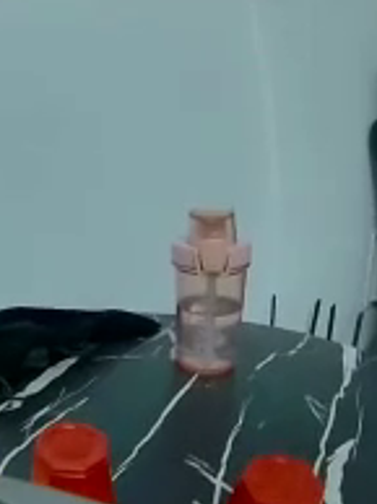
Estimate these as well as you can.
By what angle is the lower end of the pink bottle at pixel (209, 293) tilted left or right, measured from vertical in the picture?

left by 3 degrees

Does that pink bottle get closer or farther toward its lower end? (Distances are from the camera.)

farther

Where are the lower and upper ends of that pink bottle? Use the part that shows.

(201, 376) and (211, 209)

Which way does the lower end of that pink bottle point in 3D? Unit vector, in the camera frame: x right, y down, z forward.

(0.00, 0.94, 0.34)

